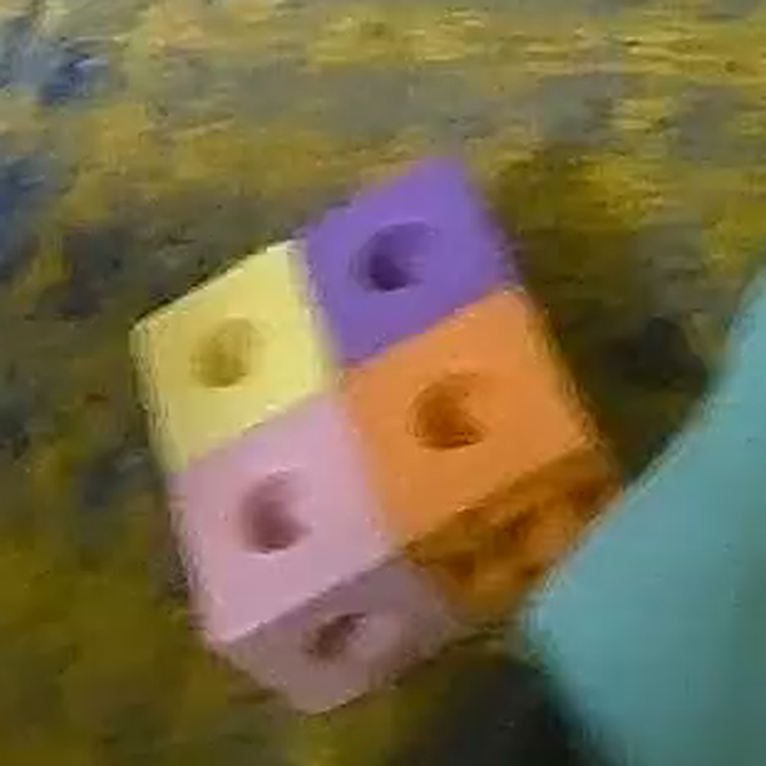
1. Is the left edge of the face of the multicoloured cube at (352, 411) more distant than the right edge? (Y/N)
Y
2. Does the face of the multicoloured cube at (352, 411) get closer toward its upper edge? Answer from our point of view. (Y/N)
N
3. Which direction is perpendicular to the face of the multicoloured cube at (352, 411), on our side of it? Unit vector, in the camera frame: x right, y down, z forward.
[-0.43, -0.49, -0.76]
